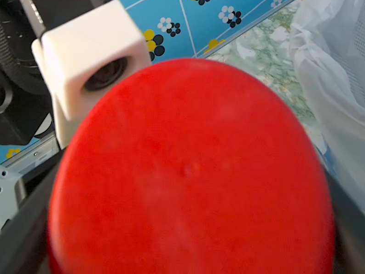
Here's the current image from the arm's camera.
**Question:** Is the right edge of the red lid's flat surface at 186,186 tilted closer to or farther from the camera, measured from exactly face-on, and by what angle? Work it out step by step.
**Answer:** Normal (right, down, forward): [0.05, -0.20, -0.98]
Result: 3° farther

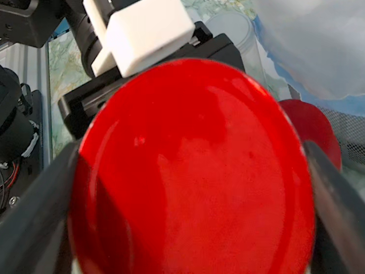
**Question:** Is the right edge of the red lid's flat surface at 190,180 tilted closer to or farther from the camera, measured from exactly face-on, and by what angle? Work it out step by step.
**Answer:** Normal (right, down, forward): [-0.05, -0.05, -1.00]
Result: 1° closer

